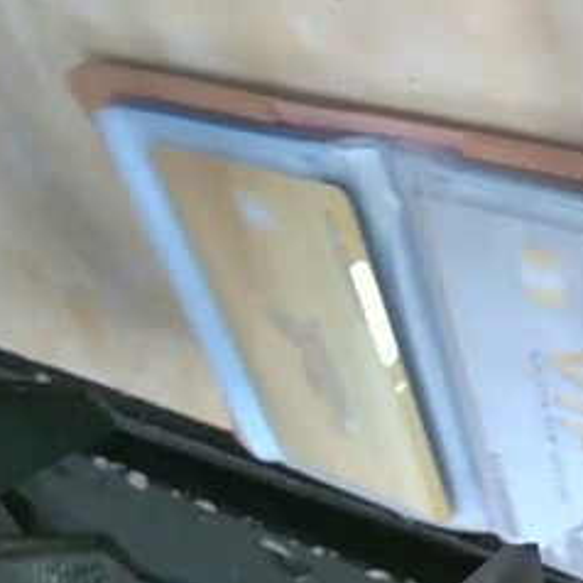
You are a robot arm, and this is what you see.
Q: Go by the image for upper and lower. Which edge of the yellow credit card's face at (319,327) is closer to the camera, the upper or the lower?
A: the upper edge
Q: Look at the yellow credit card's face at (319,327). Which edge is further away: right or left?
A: the left edge
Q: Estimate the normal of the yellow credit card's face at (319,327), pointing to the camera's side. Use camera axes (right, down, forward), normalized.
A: (-0.70, 0.52, -0.49)
